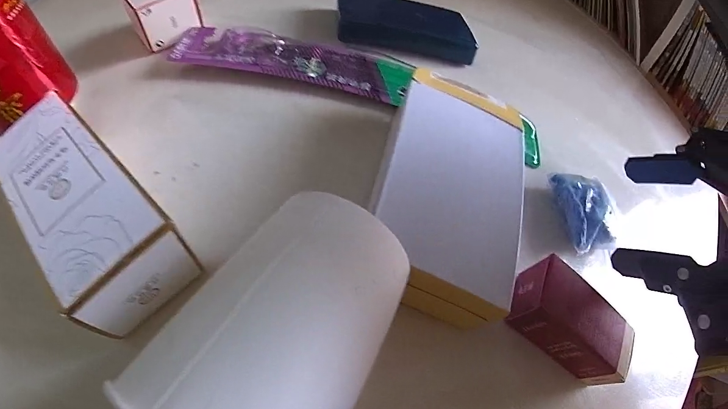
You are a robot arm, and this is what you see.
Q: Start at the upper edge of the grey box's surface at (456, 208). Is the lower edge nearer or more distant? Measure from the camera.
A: Nearer.
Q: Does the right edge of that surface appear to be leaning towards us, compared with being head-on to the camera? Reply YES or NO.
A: NO
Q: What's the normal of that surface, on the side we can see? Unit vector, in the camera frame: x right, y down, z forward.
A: x=0.21, y=-0.49, z=-0.85
